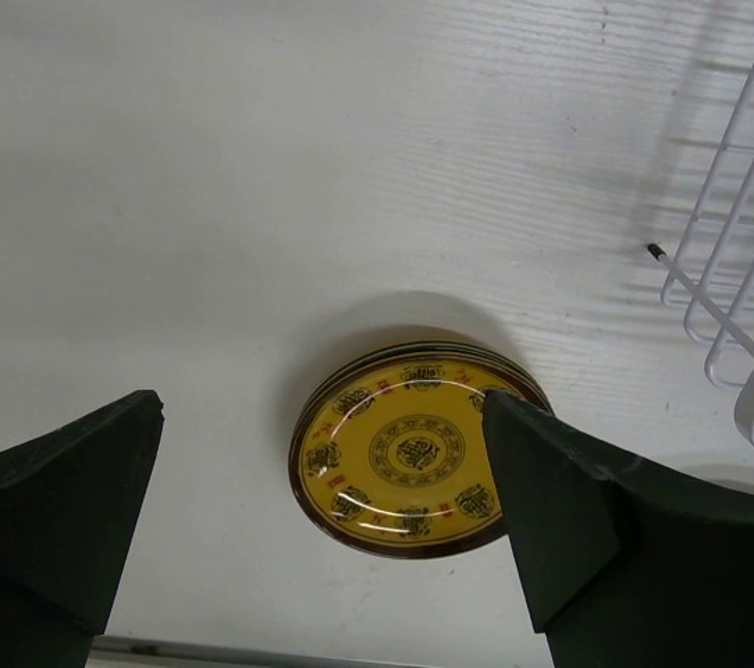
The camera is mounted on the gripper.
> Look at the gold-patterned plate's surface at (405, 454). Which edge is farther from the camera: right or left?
Right.
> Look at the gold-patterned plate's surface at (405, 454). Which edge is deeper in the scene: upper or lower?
Lower.
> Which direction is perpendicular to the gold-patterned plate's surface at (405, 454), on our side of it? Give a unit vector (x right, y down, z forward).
x=0.09, y=0.48, z=-0.87
